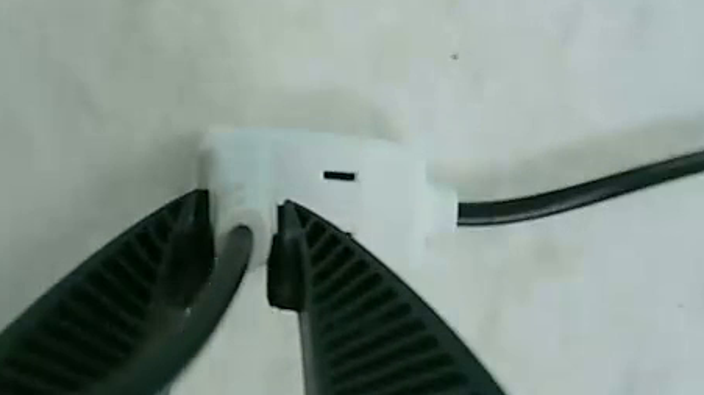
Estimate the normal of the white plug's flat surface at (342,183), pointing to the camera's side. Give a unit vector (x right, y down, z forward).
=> (0.27, 0.06, -0.96)
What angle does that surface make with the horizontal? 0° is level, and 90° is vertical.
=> 11°
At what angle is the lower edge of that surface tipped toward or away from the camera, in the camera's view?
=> 3° away
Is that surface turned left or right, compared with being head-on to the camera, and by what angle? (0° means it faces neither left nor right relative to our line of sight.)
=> 15° right
